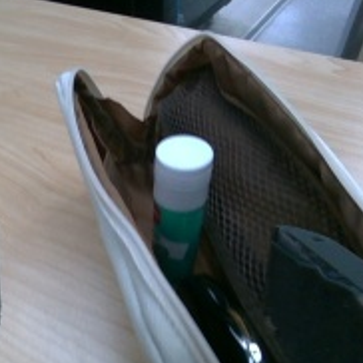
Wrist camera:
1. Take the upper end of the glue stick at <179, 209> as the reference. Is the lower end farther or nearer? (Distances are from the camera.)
Farther.
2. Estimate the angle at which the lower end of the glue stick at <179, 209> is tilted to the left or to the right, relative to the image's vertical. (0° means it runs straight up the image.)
To the left by 6 degrees.
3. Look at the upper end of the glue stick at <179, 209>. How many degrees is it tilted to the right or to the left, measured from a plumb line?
To the right by 2 degrees.
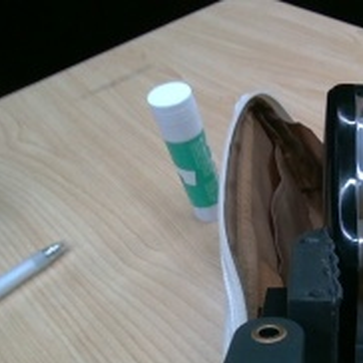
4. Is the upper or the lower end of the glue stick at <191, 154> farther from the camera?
The lower end.
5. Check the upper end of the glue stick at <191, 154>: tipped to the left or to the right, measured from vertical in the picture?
To the left.
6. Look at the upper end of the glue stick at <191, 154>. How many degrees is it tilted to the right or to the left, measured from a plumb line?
To the right by 1 degree.
